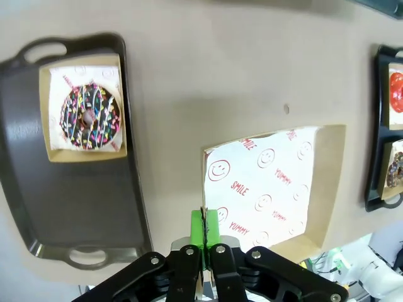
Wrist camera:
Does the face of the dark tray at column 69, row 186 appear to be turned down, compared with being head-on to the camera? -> Yes.
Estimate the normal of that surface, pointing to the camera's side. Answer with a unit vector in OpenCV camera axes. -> [0.12, 0.26, -0.96]
